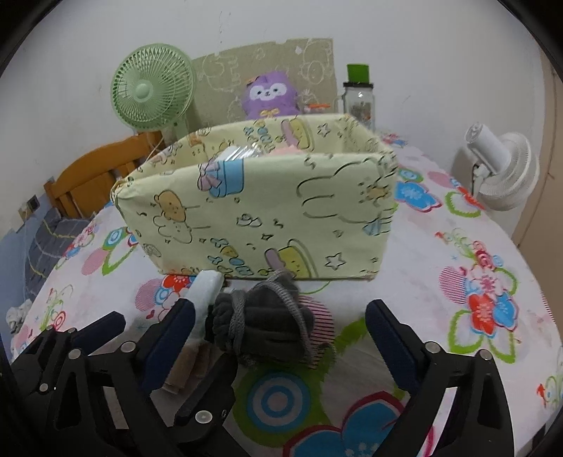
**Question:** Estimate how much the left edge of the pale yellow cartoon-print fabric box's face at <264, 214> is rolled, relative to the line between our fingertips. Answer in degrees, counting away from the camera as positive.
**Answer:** 5

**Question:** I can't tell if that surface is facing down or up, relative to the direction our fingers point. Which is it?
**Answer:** Down.

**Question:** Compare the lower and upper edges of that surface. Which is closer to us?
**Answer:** Upper.

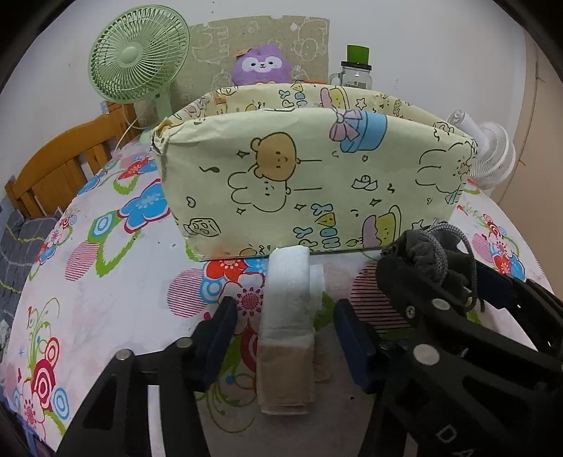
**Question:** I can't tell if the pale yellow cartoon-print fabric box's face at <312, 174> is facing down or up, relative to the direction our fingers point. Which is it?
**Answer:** Down.

